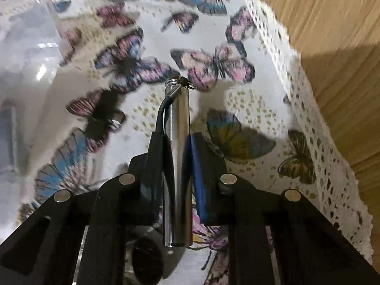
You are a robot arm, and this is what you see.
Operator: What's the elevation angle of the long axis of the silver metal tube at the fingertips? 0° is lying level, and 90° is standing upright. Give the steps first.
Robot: Ends: upper column 178, row 79; lower column 177, row 246
Axis, lower to upper (right, down, forward): x=-0.02, y=-0.96, z=0.28
Up: x=0.05, y=-0.32, z=-0.95
Result: 2 degrees
